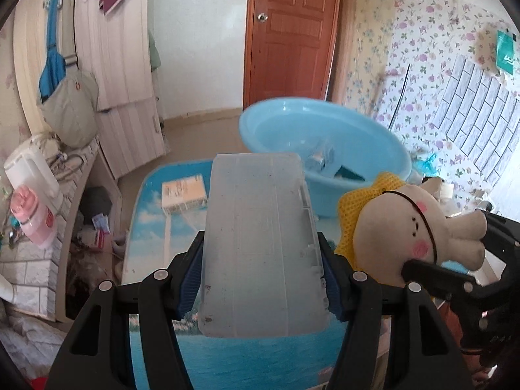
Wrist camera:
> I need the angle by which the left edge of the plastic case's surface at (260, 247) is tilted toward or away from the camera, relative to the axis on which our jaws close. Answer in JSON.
{"direction": "none", "degrees": 0}
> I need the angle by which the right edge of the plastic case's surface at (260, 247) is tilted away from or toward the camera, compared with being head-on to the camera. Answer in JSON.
{"direction": "away", "degrees": 1}
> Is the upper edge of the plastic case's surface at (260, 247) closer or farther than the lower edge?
farther
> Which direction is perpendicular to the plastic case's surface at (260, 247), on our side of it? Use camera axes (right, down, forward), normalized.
x=0.02, y=-0.57, z=-0.82
